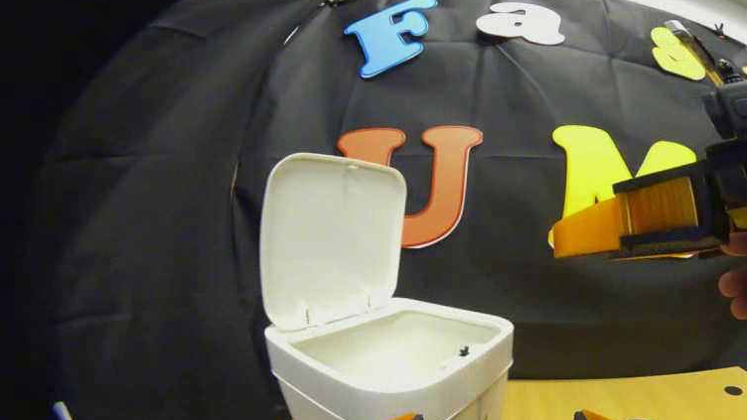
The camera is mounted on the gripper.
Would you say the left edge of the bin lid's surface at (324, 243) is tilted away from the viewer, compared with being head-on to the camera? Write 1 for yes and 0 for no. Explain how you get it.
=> Normal (right, down, forward): [0.70, 0.04, -0.72]
Result: 0
